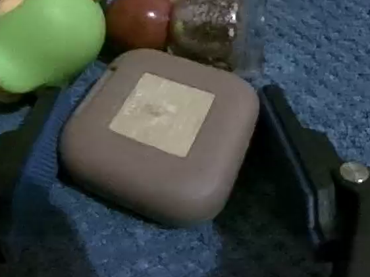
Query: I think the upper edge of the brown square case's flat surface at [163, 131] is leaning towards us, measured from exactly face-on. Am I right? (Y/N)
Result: N
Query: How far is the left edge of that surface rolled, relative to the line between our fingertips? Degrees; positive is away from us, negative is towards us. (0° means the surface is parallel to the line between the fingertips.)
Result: 2
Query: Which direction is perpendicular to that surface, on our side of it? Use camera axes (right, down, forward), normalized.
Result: (0.02, -0.49, -0.87)
